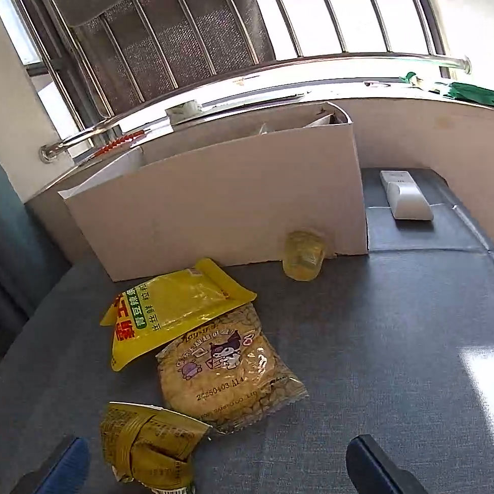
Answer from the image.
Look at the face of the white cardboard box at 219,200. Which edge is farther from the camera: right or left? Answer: Left.
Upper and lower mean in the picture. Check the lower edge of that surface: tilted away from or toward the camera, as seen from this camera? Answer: Away.
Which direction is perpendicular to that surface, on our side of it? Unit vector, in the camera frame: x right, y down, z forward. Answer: x=-0.16, y=0.53, z=-0.83
